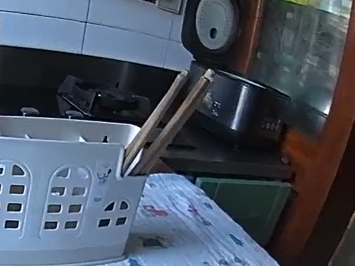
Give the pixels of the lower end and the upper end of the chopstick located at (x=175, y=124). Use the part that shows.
(x=134, y=178) and (x=213, y=70)
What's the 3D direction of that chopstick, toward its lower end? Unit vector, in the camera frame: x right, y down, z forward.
x=-0.53, y=0.68, z=0.50
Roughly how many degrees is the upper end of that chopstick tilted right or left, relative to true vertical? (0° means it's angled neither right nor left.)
20 degrees right
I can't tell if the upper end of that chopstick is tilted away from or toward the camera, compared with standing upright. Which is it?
Toward the camera
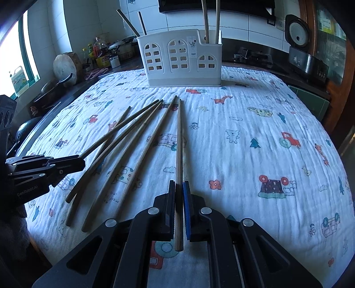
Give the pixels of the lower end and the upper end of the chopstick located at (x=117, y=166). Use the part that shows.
(x=83, y=232) and (x=160, y=103)
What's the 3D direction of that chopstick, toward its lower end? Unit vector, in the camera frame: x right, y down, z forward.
x=-0.29, y=0.71, z=-0.64
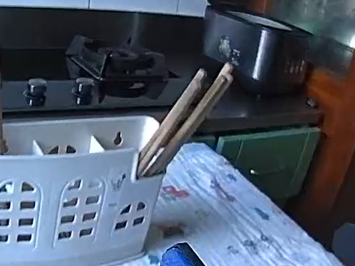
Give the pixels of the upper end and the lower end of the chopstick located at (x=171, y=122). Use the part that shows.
(x=205, y=71) and (x=134, y=171)
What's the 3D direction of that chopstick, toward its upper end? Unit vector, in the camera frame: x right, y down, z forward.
x=0.54, y=-0.71, z=-0.46
